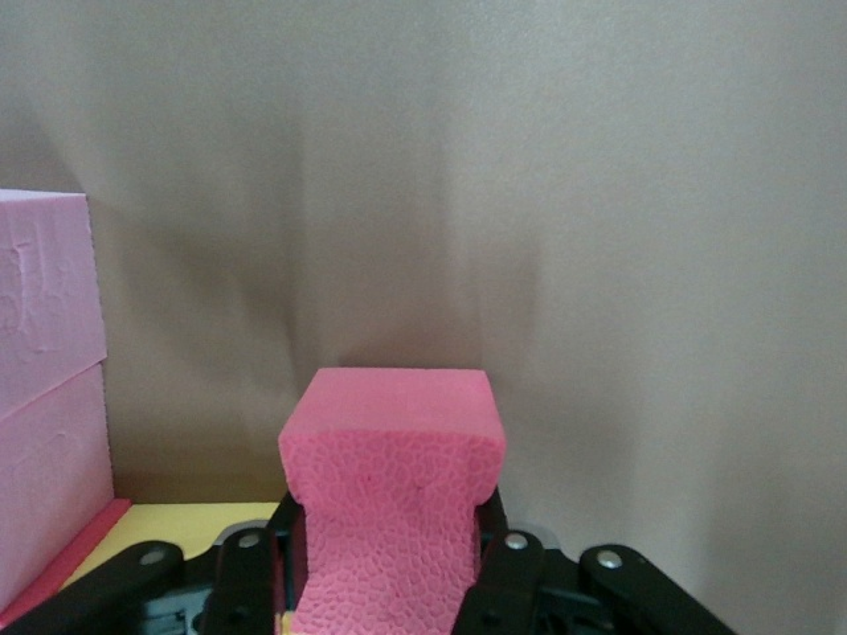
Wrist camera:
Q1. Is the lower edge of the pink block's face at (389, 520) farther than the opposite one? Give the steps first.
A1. Normal (right, down, forward): (0.02, 0.21, -0.98)
Result: yes

